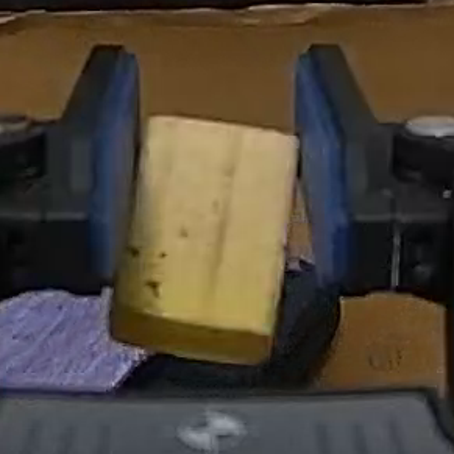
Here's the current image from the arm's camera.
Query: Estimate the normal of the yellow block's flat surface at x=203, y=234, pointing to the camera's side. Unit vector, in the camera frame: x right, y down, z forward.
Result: x=0.12, y=0.01, z=-0.99
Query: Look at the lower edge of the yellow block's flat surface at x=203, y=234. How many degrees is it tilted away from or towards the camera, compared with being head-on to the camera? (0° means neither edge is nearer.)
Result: Away by 1 degree
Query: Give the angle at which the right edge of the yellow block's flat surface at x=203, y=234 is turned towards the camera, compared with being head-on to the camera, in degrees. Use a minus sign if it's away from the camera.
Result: -6
